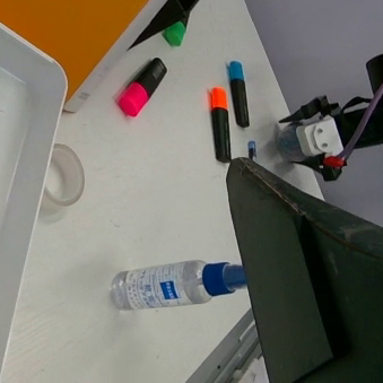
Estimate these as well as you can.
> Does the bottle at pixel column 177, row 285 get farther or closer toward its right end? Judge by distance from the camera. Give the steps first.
Ends: right column 245, row 276; left column 110, row 293
Axis, left to right (right, down, forward): (0.84, -0.23, -0.48)
Result: Closer.
